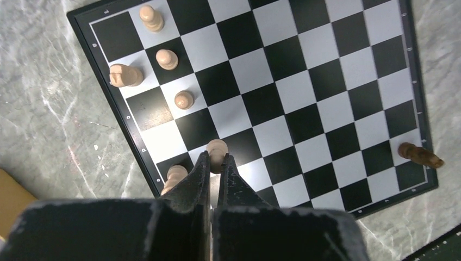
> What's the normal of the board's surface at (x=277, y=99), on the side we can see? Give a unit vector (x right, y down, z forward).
[0.11, 0.21, -0.97]
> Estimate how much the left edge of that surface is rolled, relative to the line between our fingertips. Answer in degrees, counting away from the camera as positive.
-6
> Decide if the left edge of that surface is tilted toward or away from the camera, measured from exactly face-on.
toward
